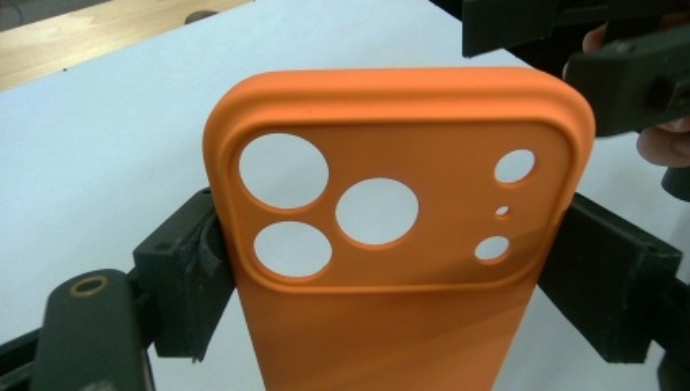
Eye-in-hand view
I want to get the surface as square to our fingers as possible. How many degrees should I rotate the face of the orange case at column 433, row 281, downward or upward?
Turn it upward by 18 degrees.
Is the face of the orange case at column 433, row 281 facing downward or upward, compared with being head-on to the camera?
Downward.
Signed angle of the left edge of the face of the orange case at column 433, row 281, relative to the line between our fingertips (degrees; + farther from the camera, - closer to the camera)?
0
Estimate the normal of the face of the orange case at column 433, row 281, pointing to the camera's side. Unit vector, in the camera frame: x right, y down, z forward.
x=0.00, y=0.59, z=-0.81
